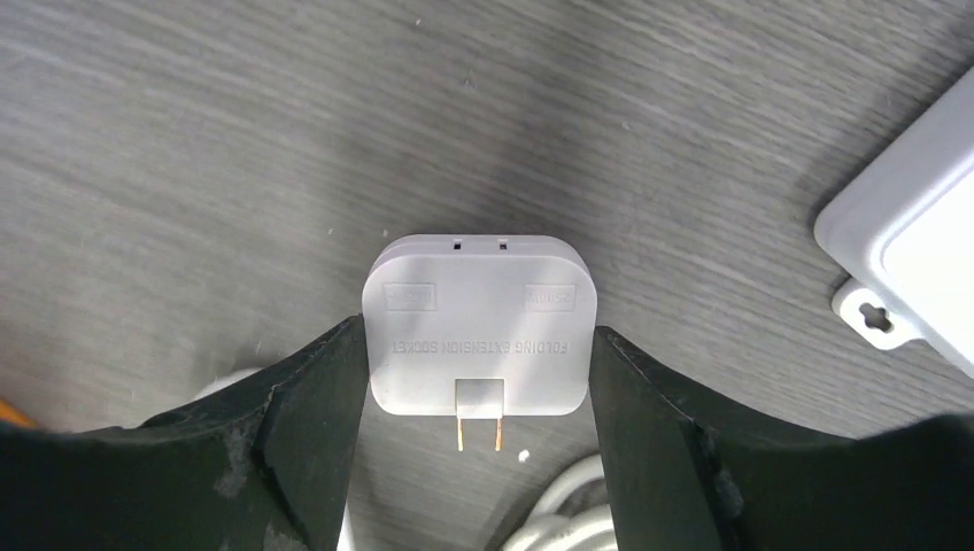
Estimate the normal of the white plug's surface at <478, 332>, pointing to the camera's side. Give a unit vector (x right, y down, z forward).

(-0.01, 0.30, -0.96)

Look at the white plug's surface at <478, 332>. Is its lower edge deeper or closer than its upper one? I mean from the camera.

Deeper

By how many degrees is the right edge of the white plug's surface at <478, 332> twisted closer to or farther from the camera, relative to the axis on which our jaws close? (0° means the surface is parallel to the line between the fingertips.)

0 deg

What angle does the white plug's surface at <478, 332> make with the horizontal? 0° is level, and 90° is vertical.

4 deg

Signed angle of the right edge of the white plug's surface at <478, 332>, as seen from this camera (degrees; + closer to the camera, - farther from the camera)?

1

